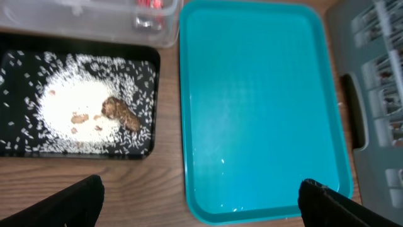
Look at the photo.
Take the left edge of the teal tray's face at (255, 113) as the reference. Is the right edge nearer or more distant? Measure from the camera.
More distant
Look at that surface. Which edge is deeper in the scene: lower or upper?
Upper
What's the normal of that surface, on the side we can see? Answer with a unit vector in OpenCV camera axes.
[0.15, -0.21, -0.97]
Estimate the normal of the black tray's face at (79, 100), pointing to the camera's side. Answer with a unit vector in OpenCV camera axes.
[0.15, -0.22, -0.96]
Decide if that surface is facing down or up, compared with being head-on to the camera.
Up
